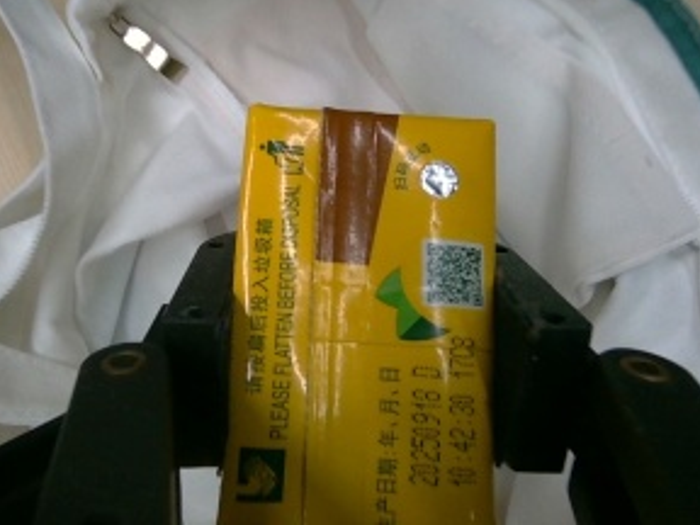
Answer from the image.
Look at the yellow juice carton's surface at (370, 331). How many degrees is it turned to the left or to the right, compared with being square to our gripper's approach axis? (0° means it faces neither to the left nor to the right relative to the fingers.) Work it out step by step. Normal (right, down, forward): [0.05, -0.17, -0.98]
Fingers: [-0.10, -0.36, 0.93]
Result: to the left by 3 degrees
